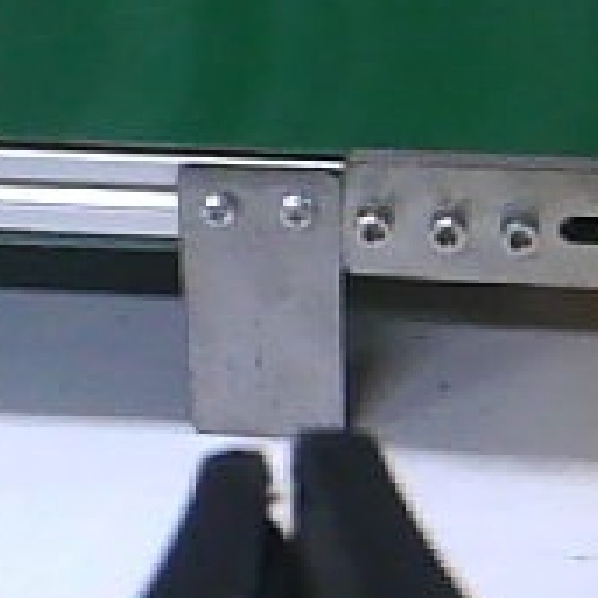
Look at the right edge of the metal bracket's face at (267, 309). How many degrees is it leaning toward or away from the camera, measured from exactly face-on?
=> Toward the camera by 10°.
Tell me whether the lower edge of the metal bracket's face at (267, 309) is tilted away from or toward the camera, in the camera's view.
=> Away from the camera.
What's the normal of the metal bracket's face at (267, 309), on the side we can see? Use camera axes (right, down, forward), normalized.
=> x=-0.12, y=0.59, z=-0.80
